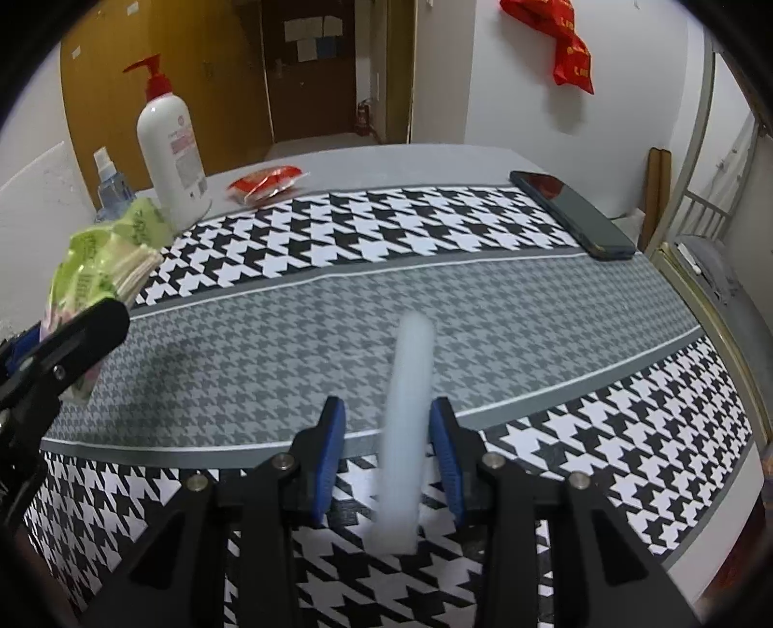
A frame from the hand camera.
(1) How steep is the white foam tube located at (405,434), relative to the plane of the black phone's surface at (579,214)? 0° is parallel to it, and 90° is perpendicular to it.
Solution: 2 degrees
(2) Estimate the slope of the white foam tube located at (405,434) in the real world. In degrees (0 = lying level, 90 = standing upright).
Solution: 3 degrees
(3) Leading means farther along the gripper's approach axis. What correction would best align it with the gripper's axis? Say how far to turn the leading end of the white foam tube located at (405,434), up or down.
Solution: turn it down by 39 degrees
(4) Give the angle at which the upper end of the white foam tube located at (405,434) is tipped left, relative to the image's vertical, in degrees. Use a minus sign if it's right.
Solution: -5
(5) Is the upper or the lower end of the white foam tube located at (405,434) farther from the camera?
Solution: upper
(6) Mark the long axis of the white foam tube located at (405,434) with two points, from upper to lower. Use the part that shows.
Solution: (414,311) and (392,554)
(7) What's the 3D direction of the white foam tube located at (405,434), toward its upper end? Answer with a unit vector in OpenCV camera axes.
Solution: [0.11, -0.77, 0.63]
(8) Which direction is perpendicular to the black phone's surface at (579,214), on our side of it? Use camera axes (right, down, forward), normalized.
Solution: [-0.01, -0.66, -0.75]
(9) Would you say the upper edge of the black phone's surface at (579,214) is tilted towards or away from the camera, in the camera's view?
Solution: away
